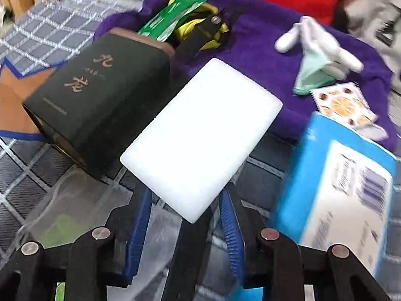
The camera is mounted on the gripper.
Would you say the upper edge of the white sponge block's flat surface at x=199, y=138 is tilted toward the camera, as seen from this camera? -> No
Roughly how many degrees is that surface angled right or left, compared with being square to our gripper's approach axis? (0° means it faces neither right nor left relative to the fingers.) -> 0 degrees
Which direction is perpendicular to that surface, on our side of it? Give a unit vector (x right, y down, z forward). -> (0.06, -0.27, -0.96)
